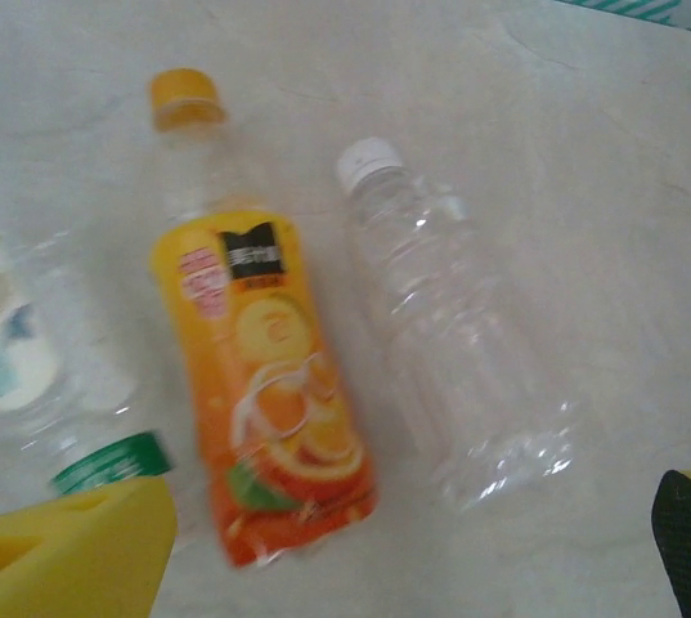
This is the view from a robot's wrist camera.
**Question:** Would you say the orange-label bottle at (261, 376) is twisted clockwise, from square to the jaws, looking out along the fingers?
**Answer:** No

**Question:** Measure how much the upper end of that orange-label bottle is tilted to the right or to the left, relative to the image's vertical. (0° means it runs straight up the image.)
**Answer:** Left by 16°

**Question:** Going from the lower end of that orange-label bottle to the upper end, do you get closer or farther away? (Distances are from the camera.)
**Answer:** Farther away

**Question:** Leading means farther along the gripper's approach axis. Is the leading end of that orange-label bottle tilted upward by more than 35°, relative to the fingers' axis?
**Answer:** Yes

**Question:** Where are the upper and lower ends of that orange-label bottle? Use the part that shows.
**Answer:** (214, 213) and (311, 542)

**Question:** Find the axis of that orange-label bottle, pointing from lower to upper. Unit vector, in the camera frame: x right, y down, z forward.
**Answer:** (-0.31, -0.93, 0.22)

